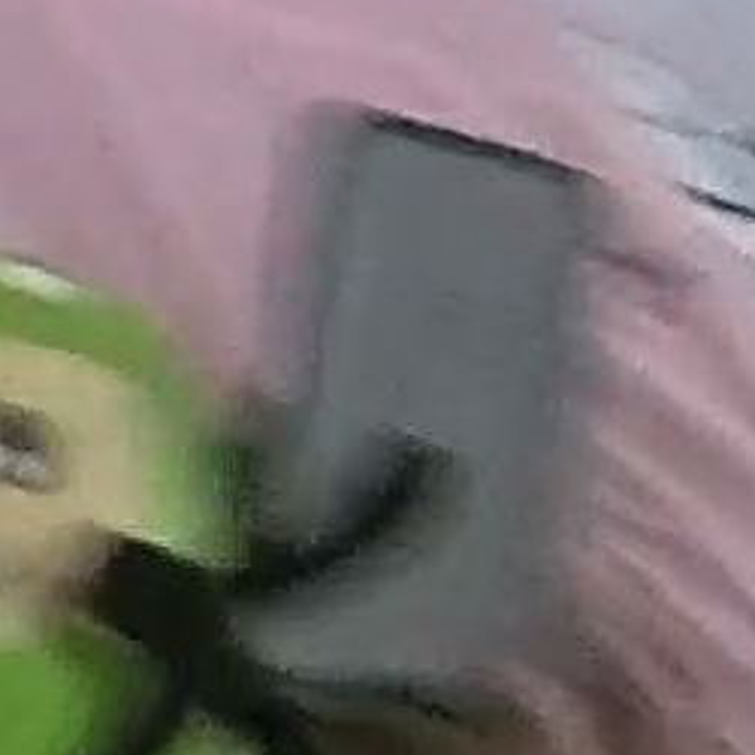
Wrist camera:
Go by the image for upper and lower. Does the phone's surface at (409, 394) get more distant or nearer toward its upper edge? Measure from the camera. Nearer
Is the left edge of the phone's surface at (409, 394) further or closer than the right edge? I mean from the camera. Closer
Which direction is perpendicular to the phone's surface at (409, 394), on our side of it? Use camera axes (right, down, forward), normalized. x=0.69, y=0.16, z=-0.70
